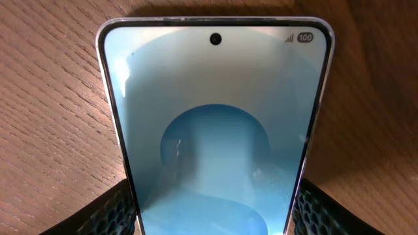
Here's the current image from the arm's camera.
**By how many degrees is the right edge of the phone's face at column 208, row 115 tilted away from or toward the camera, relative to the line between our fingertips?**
0 degrees

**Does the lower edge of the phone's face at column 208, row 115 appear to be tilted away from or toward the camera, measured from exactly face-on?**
away

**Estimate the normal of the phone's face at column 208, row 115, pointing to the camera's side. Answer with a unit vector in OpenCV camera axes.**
x=-0.01, y=0.43, z=-0.90

